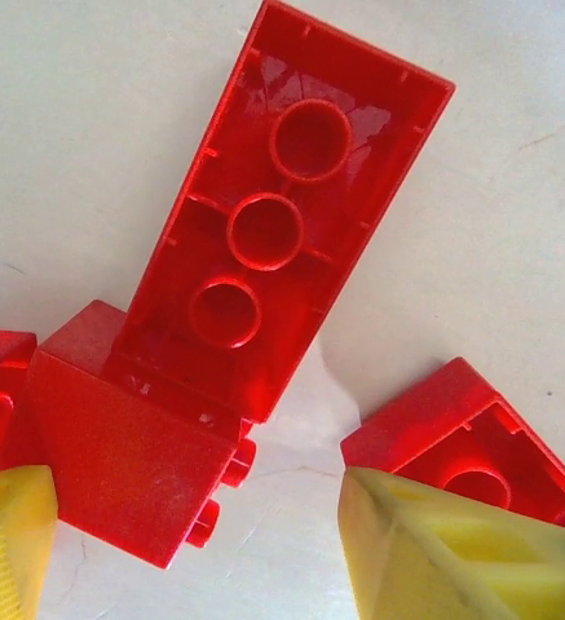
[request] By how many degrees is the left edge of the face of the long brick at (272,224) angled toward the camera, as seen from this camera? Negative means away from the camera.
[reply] 2
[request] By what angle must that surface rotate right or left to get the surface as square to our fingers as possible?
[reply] Turn it right by 7 deg
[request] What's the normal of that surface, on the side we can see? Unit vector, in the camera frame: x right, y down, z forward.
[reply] (0.05, 0.25, -0.97)
